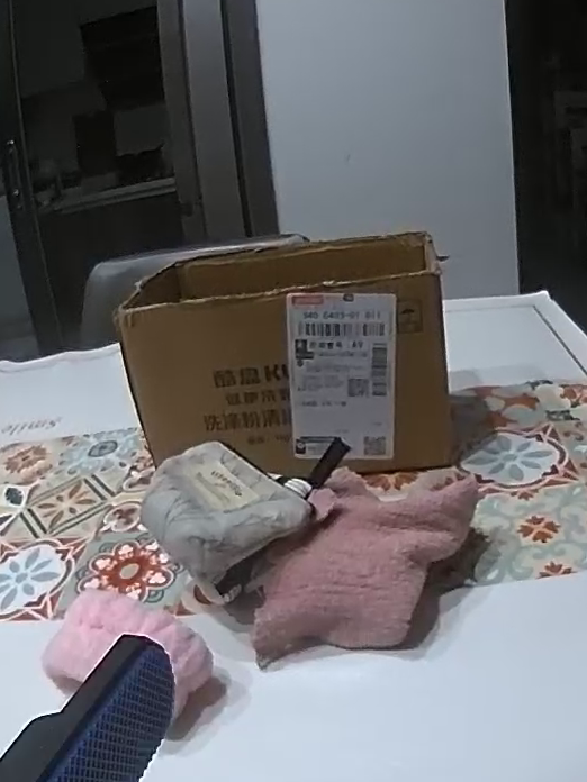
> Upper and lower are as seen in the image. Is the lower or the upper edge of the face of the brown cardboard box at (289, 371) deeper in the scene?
The lower edge
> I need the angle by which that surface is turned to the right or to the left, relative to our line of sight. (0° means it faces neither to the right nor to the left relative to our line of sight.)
9 degrees to the left
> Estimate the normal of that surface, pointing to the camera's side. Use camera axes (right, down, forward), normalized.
(-0.13, 0.42, -0.90)
